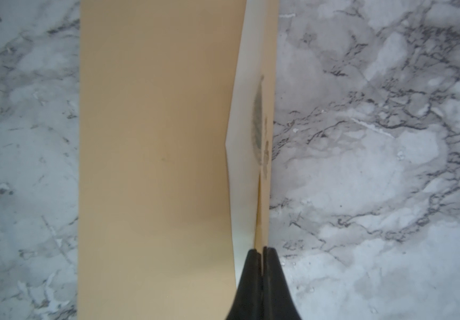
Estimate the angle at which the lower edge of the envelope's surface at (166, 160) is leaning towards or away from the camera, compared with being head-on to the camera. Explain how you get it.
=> Normal (right, down, forward): [-0.05, 0.04, -1.00]
Result: 2 degrees away
